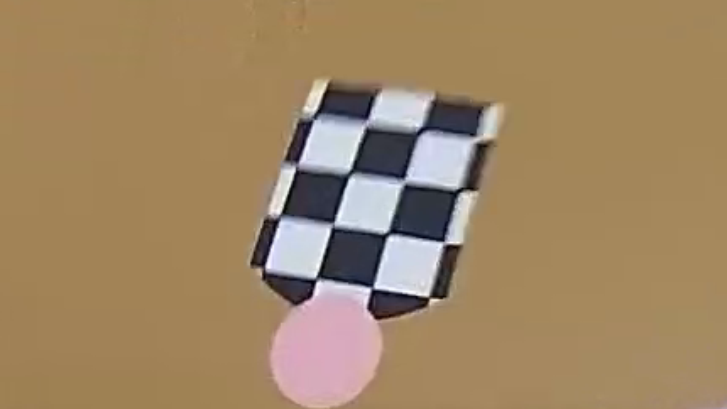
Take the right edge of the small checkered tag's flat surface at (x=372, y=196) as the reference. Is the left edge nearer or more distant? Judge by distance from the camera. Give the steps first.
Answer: Normal (right, down, forward): (-0.25, -0.45, -0.86)
Result: more distant
